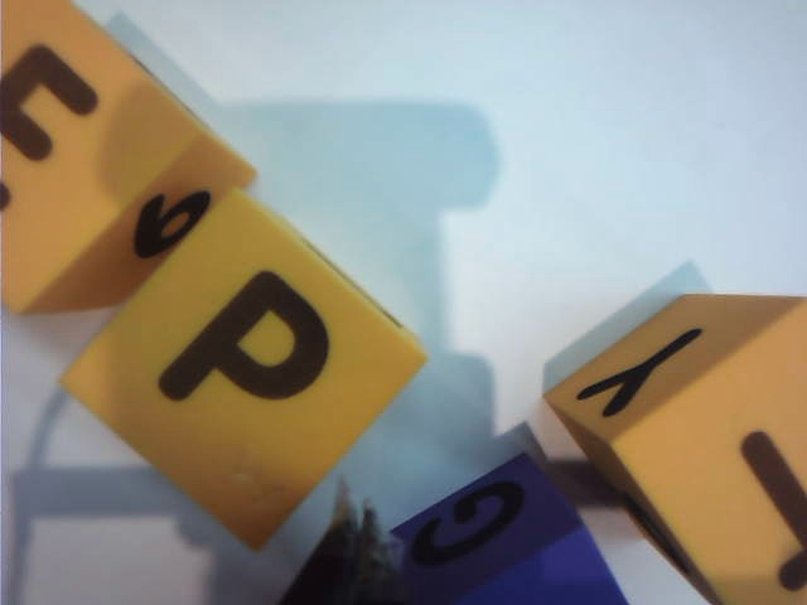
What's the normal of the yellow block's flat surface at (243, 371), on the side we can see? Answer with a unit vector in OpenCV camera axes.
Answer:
(0.02, 0.00, -1.00)
